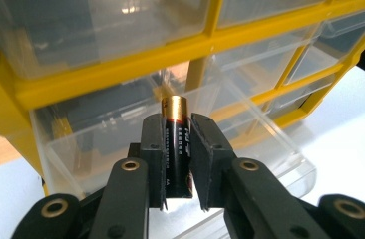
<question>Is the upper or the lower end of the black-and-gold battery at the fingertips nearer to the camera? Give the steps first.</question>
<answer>Ends: lower [180, 197]; upper [174, 95]
Axis, upper to lower (right, down, forward): [0.06, 0.92, -0.38]
Result: Lower.</answer>
